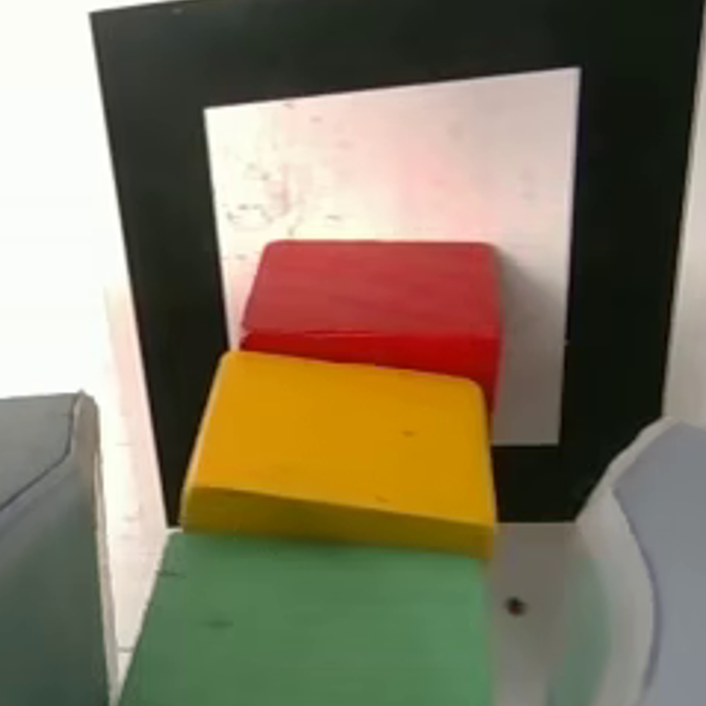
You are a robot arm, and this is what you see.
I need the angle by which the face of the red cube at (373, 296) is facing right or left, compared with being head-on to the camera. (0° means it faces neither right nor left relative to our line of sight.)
5 degrees right

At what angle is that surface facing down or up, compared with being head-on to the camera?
67 degrees up

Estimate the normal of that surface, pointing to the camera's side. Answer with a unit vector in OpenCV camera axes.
[0.03, -0.90, -0.43]

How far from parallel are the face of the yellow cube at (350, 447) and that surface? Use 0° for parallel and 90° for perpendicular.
3 degrees

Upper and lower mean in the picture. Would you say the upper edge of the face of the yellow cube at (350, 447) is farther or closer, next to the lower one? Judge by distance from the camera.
farther

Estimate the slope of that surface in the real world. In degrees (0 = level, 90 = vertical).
89 degrees

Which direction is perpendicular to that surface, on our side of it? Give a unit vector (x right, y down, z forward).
[0.09, -0.89, -0.44]

